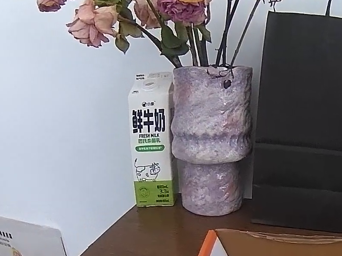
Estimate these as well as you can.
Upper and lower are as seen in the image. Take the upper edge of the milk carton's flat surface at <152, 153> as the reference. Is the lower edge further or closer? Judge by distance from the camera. further
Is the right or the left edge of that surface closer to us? the right edge
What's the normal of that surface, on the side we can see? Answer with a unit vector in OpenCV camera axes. x=-0.20, y=0.16, z=-0.97
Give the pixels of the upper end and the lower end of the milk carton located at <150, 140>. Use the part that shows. <149, 73> and <156, 207>
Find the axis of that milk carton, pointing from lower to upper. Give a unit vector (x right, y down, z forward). x=-0.06, y=-0.99, z=-0.14
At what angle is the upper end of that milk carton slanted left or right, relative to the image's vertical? 3° left
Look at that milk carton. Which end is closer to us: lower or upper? the upper end
